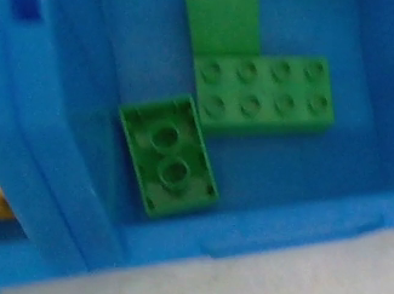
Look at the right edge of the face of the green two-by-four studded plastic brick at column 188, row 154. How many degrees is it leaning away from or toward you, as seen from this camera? 0 degrees
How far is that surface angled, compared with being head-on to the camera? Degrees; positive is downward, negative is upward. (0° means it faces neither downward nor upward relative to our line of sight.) -12
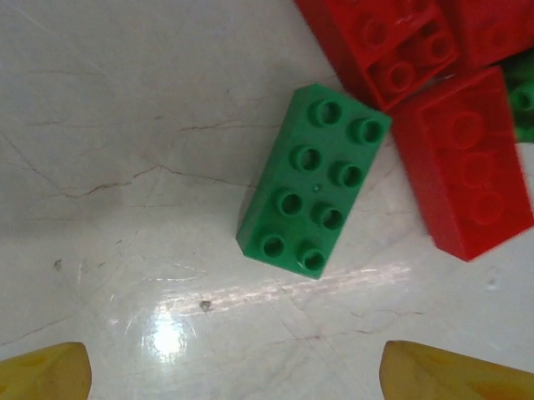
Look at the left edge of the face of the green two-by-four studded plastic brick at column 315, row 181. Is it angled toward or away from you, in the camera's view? Toward me
